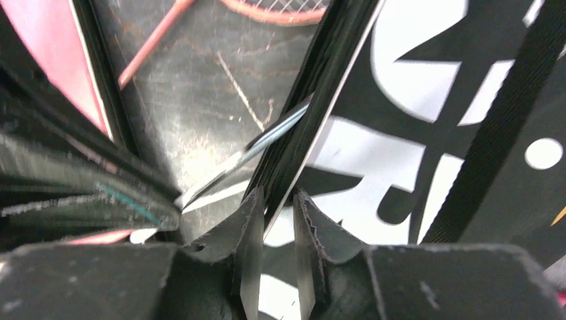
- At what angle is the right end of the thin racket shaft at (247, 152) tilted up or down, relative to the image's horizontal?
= up by 38 degrees
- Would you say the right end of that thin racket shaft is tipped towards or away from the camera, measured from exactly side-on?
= towards the camera
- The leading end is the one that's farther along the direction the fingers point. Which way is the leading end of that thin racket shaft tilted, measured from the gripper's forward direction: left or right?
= right
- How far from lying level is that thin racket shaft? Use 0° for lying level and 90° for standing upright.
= 2 degrees
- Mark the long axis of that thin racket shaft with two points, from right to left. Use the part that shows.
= (315, 100) and (178, 207)
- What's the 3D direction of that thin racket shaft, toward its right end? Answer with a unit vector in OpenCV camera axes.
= [0.78, -0.58, -0.23]
